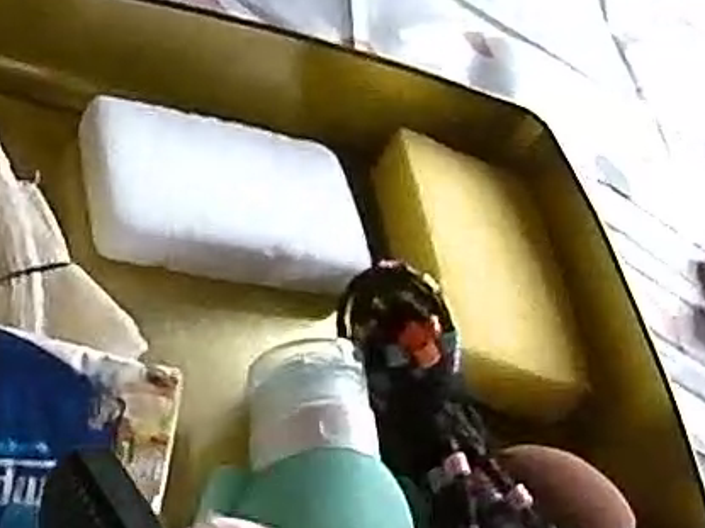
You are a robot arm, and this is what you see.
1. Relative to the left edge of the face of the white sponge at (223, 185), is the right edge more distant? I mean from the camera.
yes
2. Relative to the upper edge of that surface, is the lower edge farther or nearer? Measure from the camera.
nearer
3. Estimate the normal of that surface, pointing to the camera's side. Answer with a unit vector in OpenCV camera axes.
[0.53, -0.56, -0.63]
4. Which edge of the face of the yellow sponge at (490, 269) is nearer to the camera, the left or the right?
left
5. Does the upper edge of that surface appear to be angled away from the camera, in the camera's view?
yes
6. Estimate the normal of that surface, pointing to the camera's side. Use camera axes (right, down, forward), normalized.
[0.54, -0.61, -0.58]
